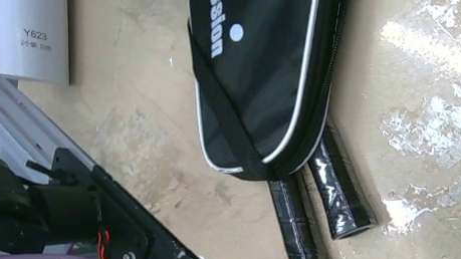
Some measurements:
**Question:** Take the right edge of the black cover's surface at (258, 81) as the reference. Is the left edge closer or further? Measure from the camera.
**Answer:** further

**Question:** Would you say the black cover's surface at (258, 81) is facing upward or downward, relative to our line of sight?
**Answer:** up

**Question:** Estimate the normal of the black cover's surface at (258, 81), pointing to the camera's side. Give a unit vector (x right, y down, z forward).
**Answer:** [-0.69, -0.19, -0.70]

